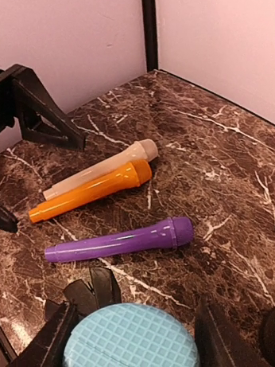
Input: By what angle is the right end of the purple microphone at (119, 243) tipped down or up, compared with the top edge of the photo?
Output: up by 11°
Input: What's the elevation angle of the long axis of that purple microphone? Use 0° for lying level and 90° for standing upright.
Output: 6°
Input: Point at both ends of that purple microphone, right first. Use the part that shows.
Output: (193, 228) and (45, 256)
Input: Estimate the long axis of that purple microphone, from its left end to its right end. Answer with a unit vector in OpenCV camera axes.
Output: (0.98, -0.21, -0.05)
